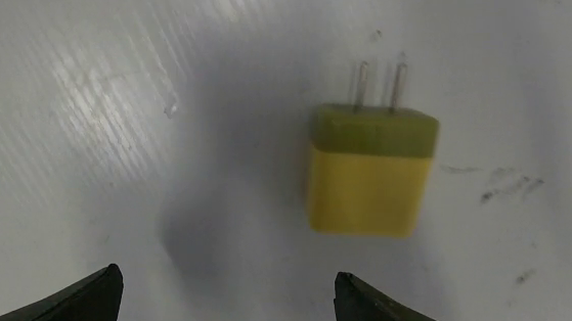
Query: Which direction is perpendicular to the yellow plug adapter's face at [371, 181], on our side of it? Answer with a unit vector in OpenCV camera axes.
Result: [0.01, 0.31, -0.95]
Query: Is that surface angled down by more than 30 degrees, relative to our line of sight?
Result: No
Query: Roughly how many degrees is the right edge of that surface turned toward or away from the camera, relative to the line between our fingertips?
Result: Toward the camera by 4 degrees
